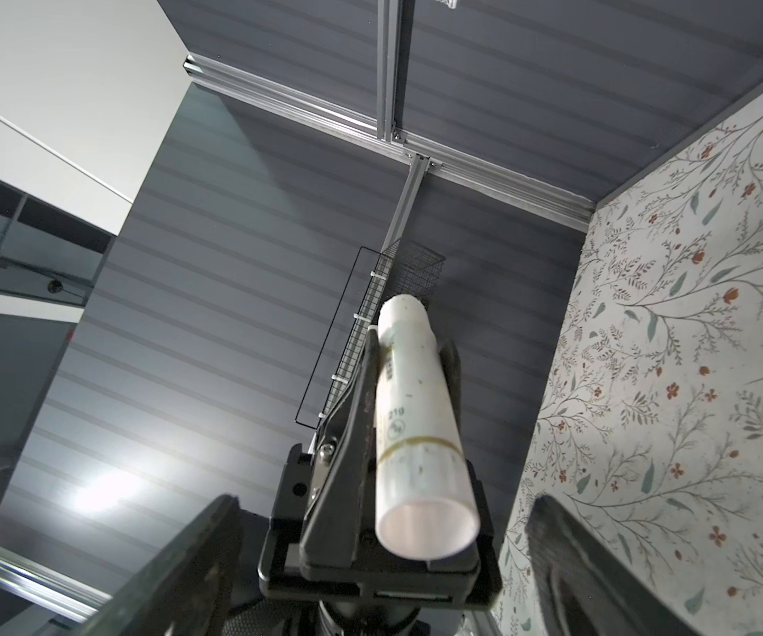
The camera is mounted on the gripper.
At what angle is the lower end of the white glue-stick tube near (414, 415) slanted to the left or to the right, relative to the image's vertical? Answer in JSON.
{"direction": "right", "degrees": 6}
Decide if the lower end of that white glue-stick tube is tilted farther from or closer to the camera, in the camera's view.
Closer.
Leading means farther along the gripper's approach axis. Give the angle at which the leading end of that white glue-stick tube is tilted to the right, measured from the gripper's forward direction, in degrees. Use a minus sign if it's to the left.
-1
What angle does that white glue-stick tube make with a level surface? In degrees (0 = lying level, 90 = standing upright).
14°.
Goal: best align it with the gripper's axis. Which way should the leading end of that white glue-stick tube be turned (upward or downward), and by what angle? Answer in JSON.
{"turn": "down", "degrees": 7}
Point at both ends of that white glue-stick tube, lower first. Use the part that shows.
(430, 560) and (402, 295)
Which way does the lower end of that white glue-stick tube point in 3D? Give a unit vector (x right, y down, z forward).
(0.01, 0.57, -0.82)
